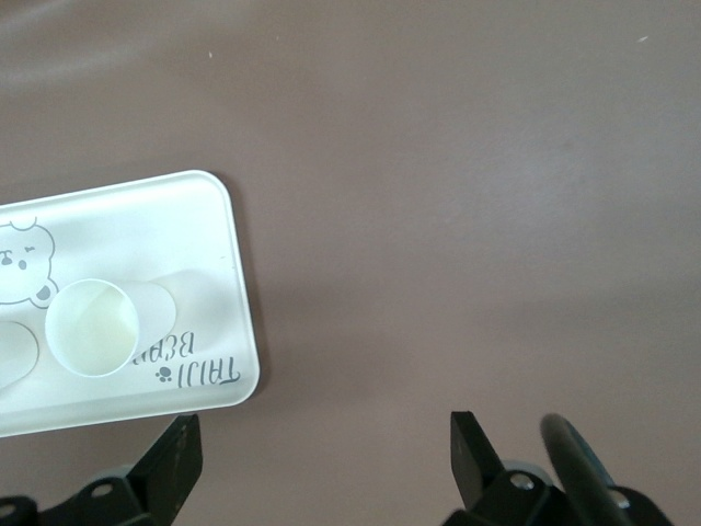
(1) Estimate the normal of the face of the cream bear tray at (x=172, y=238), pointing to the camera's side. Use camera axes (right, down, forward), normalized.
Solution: x=-0.05, y=0.05, z=-1.00
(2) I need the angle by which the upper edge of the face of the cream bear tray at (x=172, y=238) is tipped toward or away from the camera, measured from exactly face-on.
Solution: 0°
